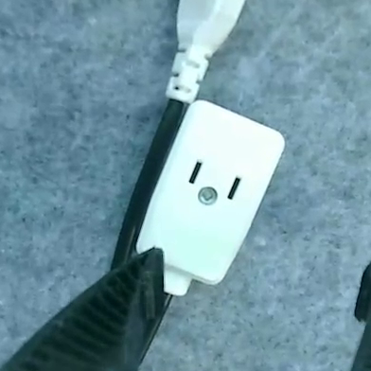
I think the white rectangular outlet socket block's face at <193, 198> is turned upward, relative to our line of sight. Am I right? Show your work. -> Normal (right, down, forward): (-0.01, 0.13, -0.99)
Result: No.
